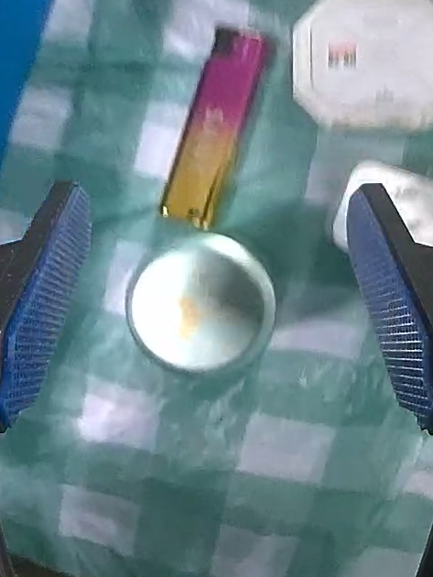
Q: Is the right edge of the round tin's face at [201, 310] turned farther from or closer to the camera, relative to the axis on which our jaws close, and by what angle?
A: 7 degrees closer to the camera
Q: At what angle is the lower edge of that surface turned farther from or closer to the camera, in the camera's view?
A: 7 degrees farther from the camera
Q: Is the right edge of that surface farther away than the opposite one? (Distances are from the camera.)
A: No
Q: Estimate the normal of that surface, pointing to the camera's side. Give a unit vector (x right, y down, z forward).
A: x=-0.12, y=0.09, z=-0.99
